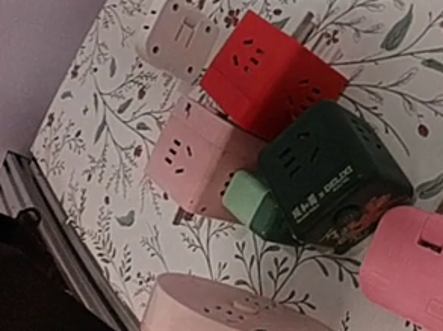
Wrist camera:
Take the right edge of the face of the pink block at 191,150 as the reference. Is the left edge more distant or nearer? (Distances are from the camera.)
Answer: more distant
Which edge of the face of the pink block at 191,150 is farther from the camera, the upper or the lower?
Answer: upper
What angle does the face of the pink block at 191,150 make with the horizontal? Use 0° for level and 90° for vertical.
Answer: 2 degrees
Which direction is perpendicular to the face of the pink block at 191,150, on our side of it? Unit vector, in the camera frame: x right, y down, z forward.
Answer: (-0.66, -0.23, -0.72)
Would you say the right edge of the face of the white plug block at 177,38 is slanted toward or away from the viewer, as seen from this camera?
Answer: away
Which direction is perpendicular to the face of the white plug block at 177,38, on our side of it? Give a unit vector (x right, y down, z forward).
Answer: (0.66, 0.28, -0.70)
